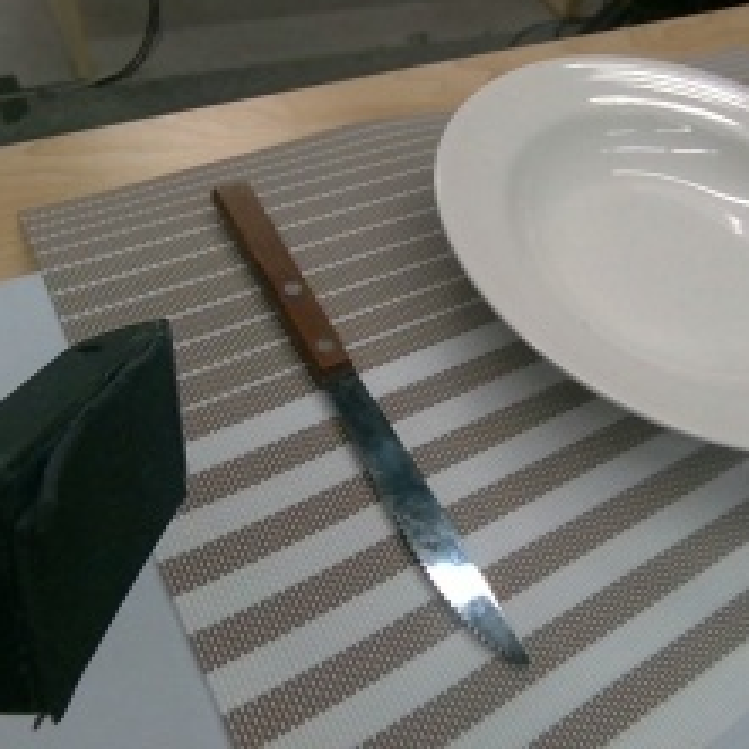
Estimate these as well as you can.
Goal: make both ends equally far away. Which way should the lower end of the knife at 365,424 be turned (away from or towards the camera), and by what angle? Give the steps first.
Ends: lower 510,673; upper 226,183
Axis, upper to lower (right, down, forward): x=0.47, y=0.77, z=-0.42
Result: turn it away from the camera by 25°
